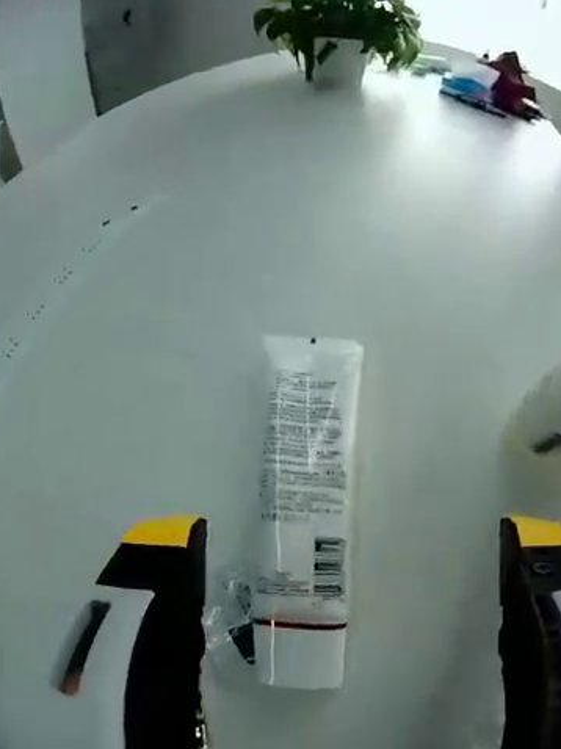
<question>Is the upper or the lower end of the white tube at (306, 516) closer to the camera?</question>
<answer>the lower end</answer>
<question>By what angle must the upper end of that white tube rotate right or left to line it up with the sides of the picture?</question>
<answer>turn it 2° left</answer>
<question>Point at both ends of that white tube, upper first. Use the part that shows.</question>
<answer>(316, 338) and (303, 688)</answer>
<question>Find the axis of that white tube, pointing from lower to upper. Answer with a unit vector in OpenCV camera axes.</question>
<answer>[0.11, -0.81, 0.57]</answer>
